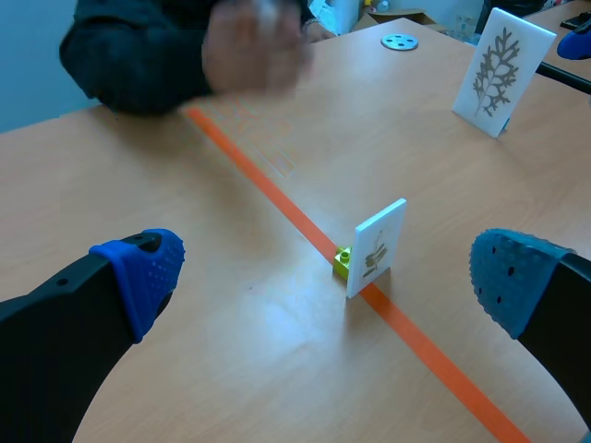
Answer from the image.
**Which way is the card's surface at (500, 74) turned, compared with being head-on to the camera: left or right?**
left

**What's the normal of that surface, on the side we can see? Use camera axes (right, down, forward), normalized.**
[-0.82, 0.25, -0.52]

